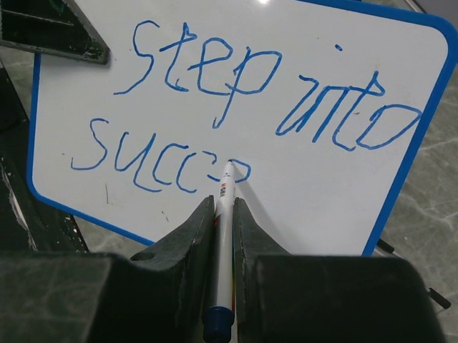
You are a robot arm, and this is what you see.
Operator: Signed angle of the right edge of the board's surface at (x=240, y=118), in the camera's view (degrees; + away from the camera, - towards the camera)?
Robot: -13
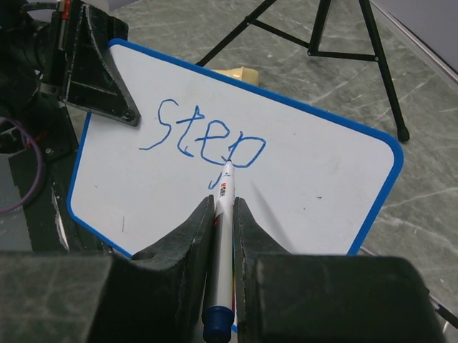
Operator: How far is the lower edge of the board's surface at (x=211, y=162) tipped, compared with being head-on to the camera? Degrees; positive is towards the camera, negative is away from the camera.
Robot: -2
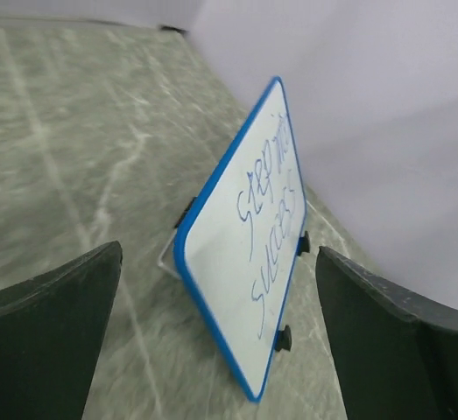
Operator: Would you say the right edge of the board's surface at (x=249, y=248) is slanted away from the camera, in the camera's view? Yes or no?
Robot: yes
